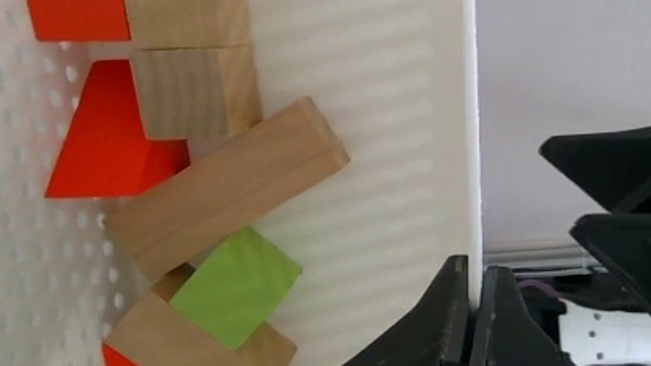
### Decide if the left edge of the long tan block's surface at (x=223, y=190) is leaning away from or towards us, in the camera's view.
Away from us.

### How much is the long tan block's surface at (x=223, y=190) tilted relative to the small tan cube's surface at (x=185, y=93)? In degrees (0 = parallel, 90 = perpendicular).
4°.

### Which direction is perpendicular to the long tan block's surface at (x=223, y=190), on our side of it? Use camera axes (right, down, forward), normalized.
(-0.26, 0.23, -0.94)

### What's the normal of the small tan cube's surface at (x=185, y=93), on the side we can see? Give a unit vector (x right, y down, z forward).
(-0.28, 0.30, -0.91)

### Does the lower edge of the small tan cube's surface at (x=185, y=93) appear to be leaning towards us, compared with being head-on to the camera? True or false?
False.

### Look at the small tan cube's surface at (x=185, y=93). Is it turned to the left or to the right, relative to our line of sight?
To the left.

